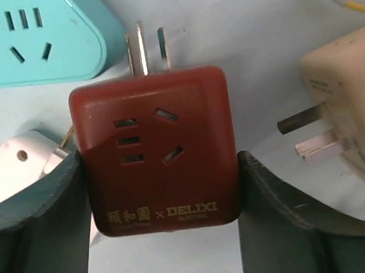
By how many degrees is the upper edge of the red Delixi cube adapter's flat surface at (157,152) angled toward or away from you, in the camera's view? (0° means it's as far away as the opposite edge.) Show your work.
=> Normal (right, down, forward): (-0.03, 0.22, -0.98)
Result: 15° toward
